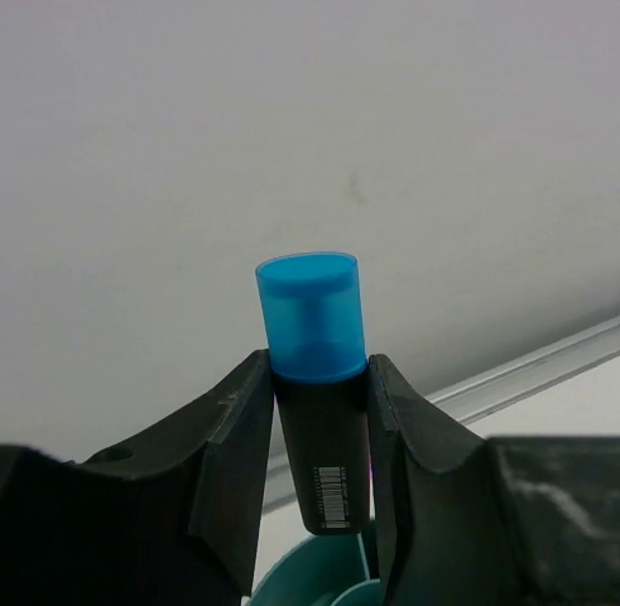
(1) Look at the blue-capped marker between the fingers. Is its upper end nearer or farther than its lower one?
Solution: nearer
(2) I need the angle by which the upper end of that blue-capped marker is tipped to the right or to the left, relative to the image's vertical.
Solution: 6 degrees left
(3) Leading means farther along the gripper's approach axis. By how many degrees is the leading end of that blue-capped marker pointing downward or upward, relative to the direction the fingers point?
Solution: 63 degrees up
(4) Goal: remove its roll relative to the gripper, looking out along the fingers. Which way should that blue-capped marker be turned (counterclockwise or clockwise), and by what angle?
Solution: turn it 4 degrees CW
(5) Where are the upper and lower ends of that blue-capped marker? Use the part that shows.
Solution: [308, 253] and [335, 535]
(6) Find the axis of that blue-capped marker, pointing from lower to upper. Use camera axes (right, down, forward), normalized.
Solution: x=-0.09, y=-0.92, z=-0.39
